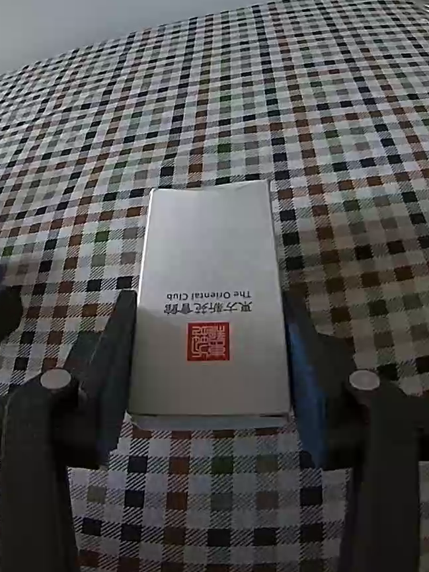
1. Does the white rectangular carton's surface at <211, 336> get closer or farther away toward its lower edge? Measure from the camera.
closer
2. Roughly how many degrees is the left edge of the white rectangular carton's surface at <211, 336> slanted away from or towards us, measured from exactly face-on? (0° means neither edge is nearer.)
away by 5°
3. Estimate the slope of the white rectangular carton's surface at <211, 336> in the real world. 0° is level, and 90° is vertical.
13°
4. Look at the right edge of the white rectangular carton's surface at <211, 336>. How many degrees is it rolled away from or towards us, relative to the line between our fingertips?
towards by 6°
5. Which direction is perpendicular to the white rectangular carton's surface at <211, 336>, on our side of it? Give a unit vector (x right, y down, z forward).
(-0.08, -0.33, -0.94)
